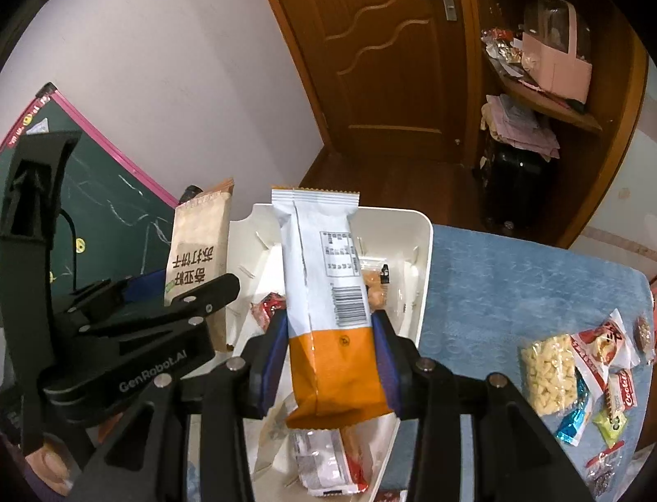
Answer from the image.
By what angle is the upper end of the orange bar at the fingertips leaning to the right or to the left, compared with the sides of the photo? Left by 6°.
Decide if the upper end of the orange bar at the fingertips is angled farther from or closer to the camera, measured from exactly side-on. Farther.
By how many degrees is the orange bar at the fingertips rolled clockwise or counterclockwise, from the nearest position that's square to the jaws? CCW by 9°.
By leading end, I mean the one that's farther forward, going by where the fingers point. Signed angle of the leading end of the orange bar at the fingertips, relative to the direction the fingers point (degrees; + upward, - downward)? 46
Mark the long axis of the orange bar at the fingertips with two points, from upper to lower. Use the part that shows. (312,183) and (339,428)
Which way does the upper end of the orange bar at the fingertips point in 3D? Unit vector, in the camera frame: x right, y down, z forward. [-0.11, -0.87, 0.48]
